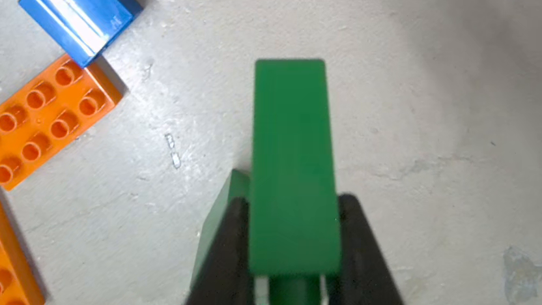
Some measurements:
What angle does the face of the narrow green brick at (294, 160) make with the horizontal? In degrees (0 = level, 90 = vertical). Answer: 48°.
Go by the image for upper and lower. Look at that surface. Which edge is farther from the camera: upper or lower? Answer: The upper edge.
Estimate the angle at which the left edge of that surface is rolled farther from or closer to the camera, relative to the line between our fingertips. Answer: 1° closer to the camera.
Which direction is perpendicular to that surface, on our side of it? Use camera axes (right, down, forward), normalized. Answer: (-0.01, -0.36, -0.93)
